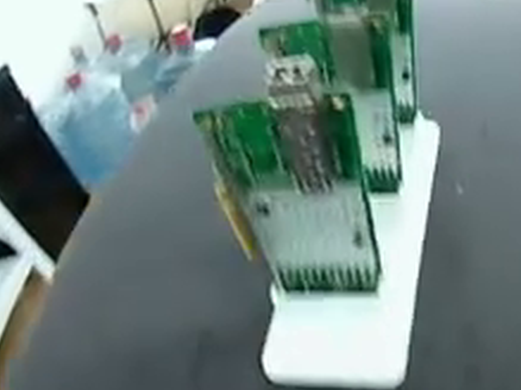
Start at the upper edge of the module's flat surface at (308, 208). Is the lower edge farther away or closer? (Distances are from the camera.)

farther away

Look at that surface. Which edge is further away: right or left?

left

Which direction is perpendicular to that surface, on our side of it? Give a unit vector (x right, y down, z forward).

x=-0.21, y=0.65, z=-0.73

